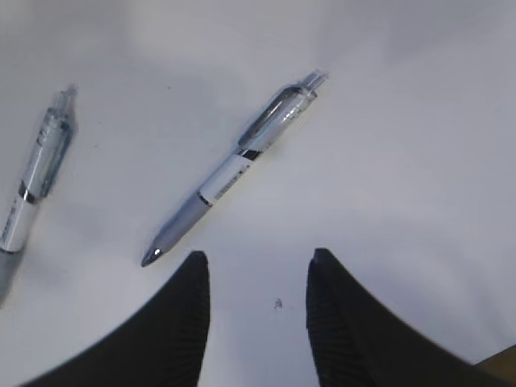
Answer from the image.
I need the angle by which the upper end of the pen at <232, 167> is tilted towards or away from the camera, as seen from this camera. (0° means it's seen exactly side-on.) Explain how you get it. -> Ends: upper <320, 69>; lower <143, 267>
Axis, lower to upper (right, down, forward): x=0.67, y=-0.73, z=-0.16
Result: 10 degrees towards
